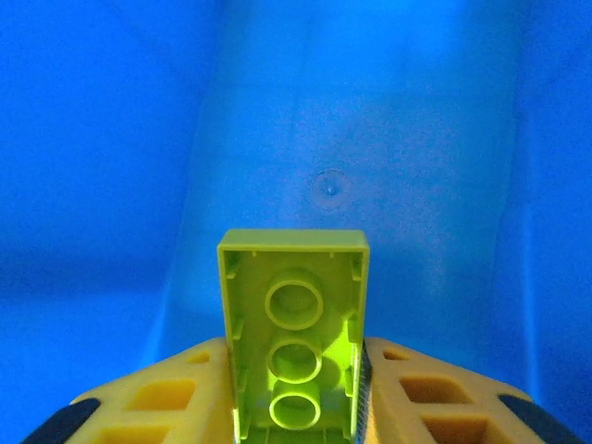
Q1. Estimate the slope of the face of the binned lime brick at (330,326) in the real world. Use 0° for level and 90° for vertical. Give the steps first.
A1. Normal (right, down, forward): [-0.05, 0.29, -0.96]
Up: [-0.20, -0.16, -0.97]
Result: 27°.

